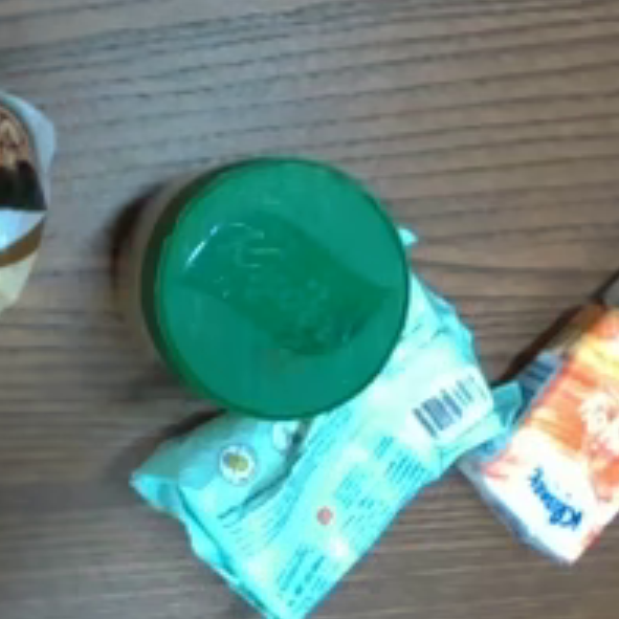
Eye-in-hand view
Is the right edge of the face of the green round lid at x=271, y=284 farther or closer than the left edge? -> Farther
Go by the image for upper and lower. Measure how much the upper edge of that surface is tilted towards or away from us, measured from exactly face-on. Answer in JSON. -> {"direction": "towards", "degrees": 4}
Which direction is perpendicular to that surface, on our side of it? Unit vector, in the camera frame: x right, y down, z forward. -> x=0.28, y=0.09, z=-0.96
